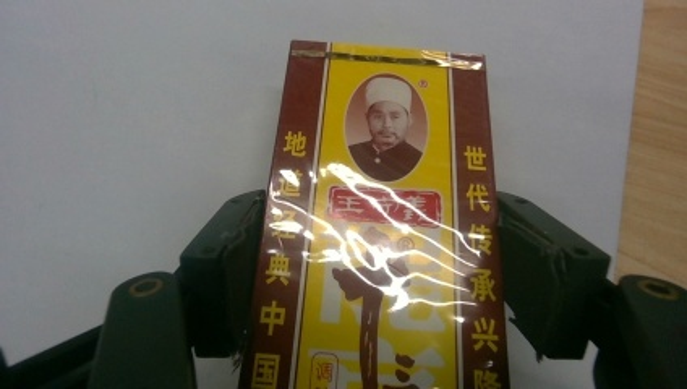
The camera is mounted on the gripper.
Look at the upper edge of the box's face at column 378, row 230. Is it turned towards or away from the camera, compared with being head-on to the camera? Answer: Away.
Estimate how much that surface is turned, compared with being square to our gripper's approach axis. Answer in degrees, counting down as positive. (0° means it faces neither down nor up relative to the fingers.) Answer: -38
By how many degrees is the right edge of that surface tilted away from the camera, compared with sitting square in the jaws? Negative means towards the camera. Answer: 2
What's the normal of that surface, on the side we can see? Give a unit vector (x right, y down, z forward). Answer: x=0.04, y=-0.33, z=-0.94
